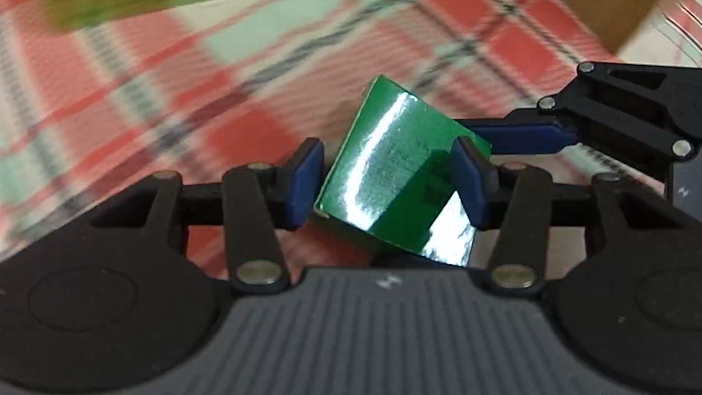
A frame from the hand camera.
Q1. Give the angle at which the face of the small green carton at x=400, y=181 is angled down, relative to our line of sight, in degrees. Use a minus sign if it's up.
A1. -12

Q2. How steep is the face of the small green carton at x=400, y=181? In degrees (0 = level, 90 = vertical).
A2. 14°

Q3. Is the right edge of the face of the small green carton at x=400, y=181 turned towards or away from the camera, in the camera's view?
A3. Away

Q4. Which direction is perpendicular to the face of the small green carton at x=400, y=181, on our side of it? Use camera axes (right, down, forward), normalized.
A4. (0.26, -0.15, -0.95)

